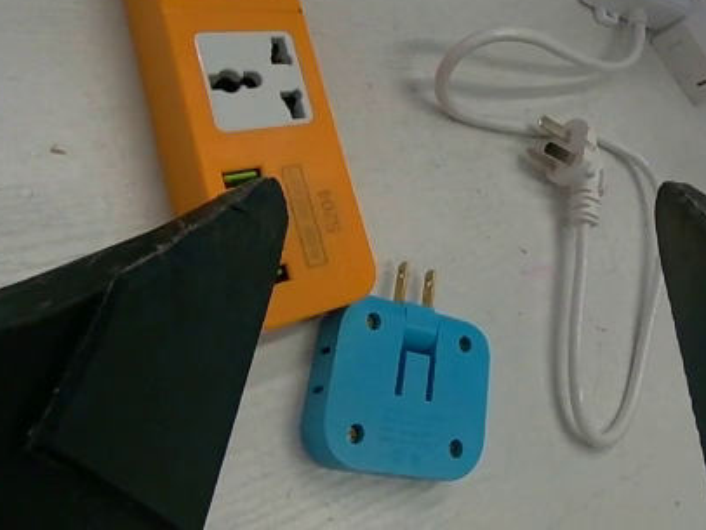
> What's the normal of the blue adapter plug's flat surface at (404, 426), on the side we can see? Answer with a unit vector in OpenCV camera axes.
x=0.47, y=-0.20, z=-0.86
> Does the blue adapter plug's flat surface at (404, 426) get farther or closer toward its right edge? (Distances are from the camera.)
farther
